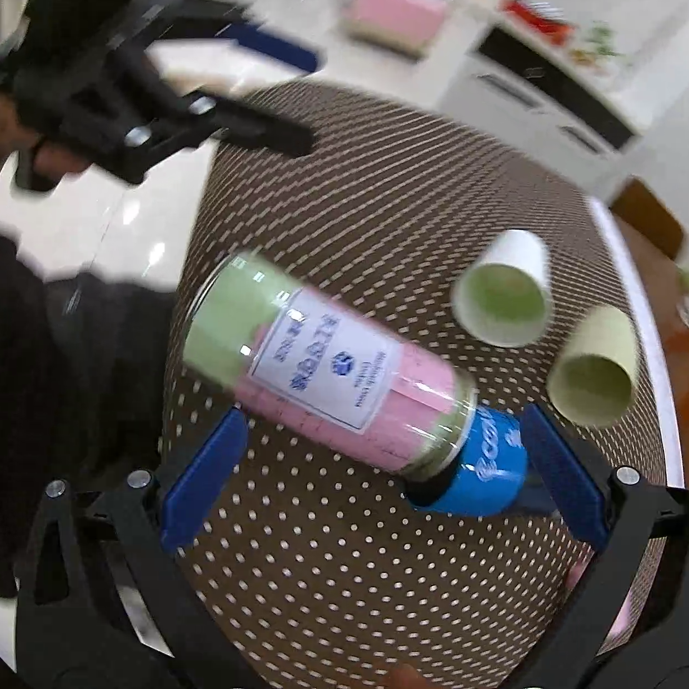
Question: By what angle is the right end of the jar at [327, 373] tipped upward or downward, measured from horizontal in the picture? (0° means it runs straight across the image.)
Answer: 29° down

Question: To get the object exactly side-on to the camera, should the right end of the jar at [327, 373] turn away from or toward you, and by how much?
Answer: turn it 9° toward me

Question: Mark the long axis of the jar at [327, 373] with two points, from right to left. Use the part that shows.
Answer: [462, 443] and [197, 294]

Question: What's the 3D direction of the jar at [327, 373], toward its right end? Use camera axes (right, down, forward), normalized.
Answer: (0.86, 0.50, 0.13)

